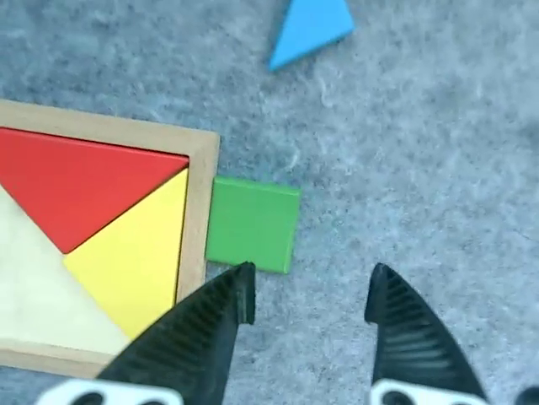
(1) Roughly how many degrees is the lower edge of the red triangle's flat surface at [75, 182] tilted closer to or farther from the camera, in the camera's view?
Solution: 11 degrees farther
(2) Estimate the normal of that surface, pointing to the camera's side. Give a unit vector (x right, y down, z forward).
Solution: [-0.05, 0.21, -0.98]
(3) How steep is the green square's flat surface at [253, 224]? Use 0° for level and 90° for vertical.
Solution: 3 degrees
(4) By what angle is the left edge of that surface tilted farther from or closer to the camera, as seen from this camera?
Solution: 9 degrees farther
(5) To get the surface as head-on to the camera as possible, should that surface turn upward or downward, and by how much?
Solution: turn it 15 degrees up
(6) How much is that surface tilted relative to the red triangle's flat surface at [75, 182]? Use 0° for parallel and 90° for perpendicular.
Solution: 3 degrees
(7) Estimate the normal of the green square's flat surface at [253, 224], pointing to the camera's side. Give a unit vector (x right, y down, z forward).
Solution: [-0.11, 0.20, -0.97]
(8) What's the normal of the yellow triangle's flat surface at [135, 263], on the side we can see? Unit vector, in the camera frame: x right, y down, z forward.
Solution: [-0.04, 0.24, -0.97]
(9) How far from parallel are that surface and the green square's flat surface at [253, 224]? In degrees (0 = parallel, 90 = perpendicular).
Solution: 4 degrees
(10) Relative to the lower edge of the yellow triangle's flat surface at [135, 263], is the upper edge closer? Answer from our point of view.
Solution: yes
